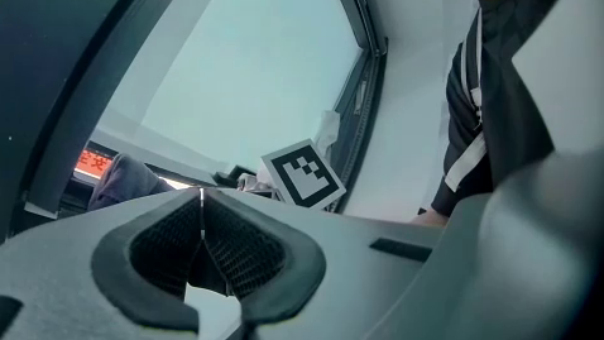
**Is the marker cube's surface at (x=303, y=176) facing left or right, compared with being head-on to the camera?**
right

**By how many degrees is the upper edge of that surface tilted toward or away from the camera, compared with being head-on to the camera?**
away by 23 deg

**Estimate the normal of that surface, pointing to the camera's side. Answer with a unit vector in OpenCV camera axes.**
x=0.47, y=-0.36, z=-0.80

